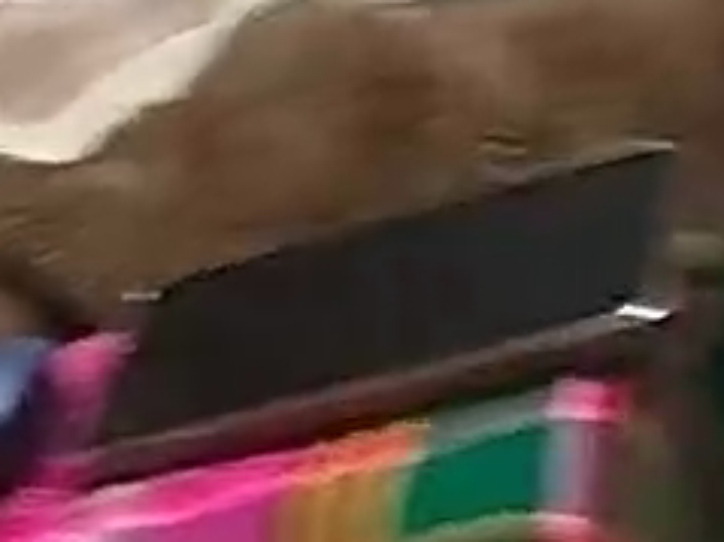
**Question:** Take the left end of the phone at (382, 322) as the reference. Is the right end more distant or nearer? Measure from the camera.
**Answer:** Nearer

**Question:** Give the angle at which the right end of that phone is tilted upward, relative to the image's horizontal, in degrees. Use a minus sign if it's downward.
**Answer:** 17

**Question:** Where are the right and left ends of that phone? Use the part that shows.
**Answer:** (693, 232) and (74, 418)

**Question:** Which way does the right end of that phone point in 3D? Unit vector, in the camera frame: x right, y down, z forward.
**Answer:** x=0.90, y=-0.27, z=-0.35

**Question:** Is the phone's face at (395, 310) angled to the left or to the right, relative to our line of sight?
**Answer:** Left

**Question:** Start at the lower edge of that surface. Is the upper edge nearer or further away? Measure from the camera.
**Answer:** Further away

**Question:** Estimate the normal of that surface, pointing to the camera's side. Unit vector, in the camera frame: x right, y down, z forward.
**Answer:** x=-0.41, y=-0.78, z=-0.46

